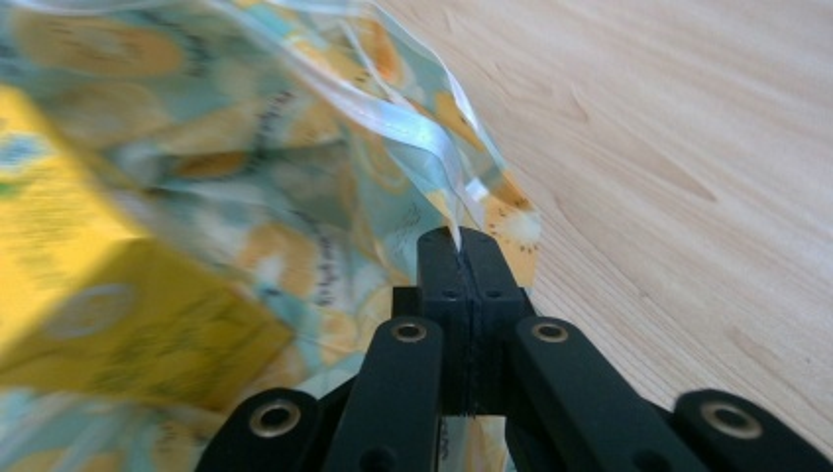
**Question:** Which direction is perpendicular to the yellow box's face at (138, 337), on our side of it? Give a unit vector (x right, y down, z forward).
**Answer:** x=0.75, y=0.58, z=-0.31

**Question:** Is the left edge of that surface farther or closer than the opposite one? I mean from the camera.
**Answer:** closer

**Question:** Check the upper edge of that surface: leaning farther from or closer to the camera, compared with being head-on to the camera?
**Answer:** closer

